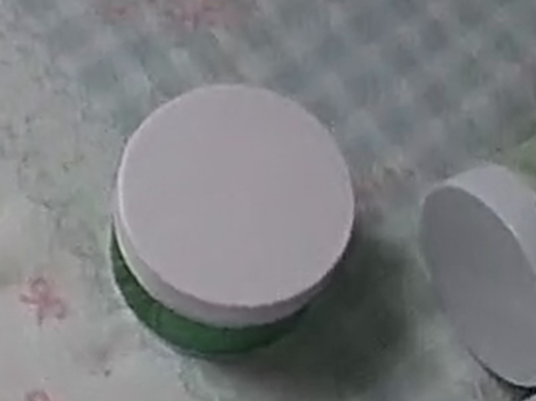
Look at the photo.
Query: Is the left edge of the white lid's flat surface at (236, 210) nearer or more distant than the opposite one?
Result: nearer
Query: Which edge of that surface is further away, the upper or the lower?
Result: the upper edge
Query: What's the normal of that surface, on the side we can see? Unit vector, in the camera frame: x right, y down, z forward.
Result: x=0.16, y=-0.36, z=-0.92
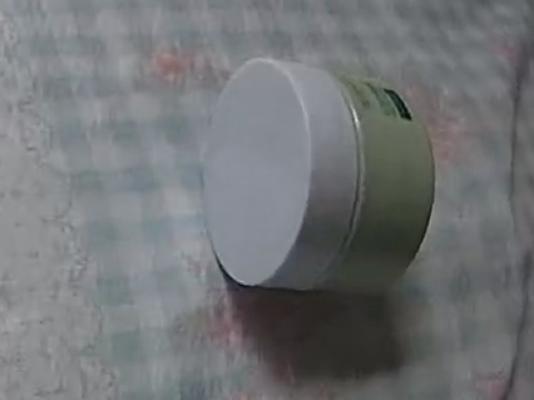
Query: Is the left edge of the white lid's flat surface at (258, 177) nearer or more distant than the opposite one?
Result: more distant
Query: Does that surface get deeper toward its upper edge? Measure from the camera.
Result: yes
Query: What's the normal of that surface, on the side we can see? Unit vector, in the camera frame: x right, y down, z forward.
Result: x=-0.86, y=-0.07, z=-0.51
